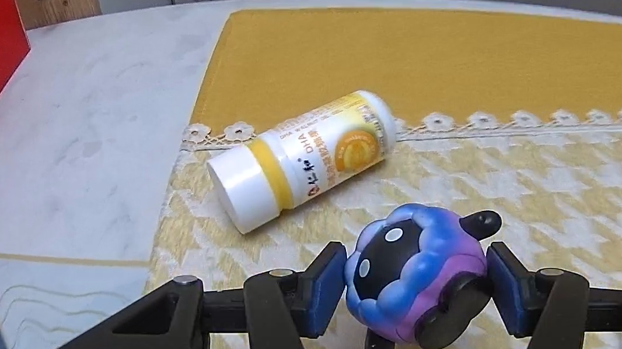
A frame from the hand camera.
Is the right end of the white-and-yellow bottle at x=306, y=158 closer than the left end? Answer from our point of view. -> no
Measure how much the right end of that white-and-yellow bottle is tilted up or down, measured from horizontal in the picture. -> 28° up
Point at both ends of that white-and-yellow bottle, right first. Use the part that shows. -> x=391, y=114 and x=222, y=204
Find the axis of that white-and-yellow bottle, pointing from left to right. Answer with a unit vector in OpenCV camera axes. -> [0.84, -0.46, 0.30]
